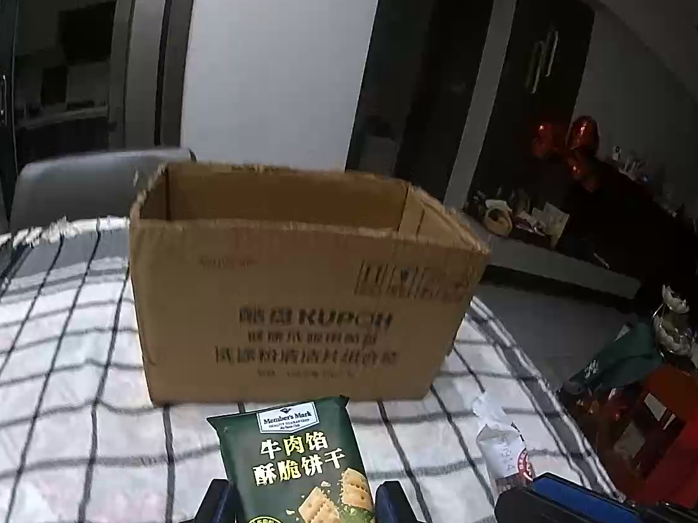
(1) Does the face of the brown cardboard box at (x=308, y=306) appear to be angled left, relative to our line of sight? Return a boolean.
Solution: False
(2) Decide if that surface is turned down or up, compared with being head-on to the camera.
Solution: Down.
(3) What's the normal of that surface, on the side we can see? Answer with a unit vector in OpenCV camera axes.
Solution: (0.23, 0.49, -0.84)
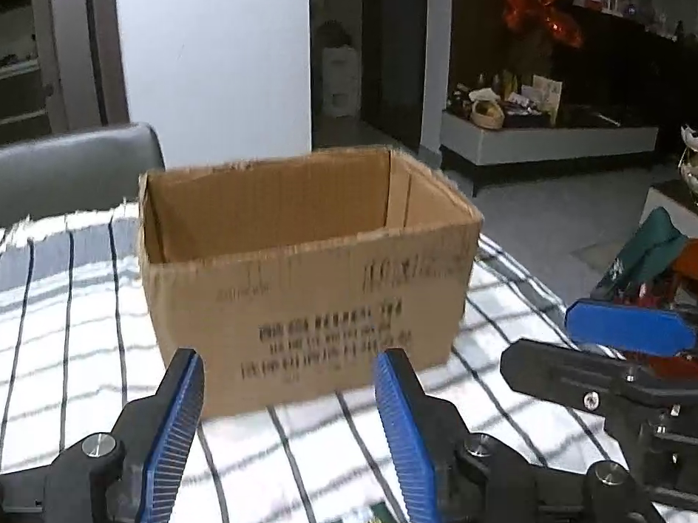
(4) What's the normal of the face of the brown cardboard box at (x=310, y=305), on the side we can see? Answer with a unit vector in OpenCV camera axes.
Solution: (0.35, 0.56, -0.75)
